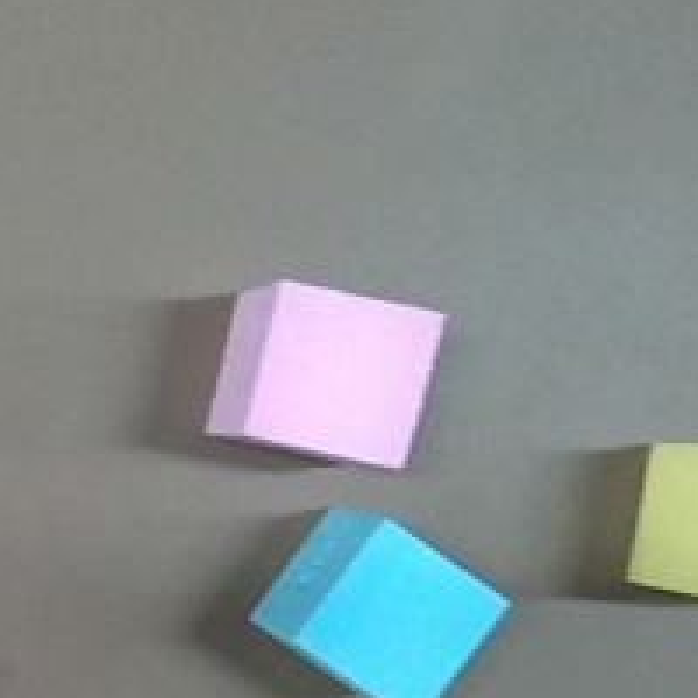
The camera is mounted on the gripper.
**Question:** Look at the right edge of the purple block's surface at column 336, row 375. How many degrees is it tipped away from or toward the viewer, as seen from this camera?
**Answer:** 20° away from the viewer.

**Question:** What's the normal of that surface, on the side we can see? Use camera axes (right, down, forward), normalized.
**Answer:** [0.34, -0.03, -0.94]

